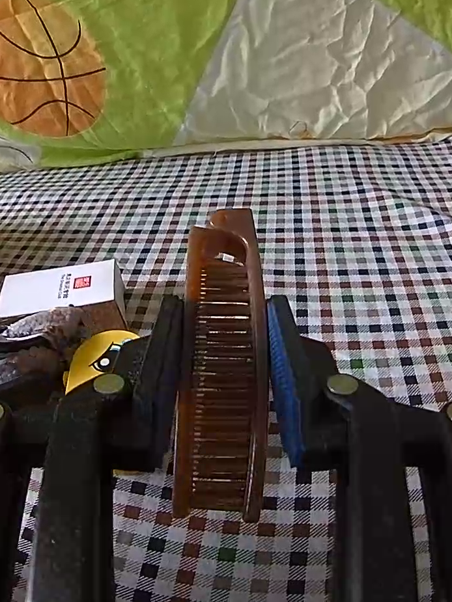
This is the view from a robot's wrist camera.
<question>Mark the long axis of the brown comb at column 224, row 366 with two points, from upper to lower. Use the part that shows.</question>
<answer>column 228, row 208 and column 218, row 521</answer>
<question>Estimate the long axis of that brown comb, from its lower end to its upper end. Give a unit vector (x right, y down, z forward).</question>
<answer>(0.02, -0.92, 0.39)</answer>
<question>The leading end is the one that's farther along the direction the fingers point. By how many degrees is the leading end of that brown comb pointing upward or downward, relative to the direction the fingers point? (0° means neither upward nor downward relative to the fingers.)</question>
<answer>Upward by 39°.</answer>
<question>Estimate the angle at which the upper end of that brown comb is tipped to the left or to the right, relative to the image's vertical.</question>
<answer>To the right by 2°.</answer>
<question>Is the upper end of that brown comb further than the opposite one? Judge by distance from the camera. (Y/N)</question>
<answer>Y</answer>
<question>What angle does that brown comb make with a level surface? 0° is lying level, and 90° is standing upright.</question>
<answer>22°.</answer>
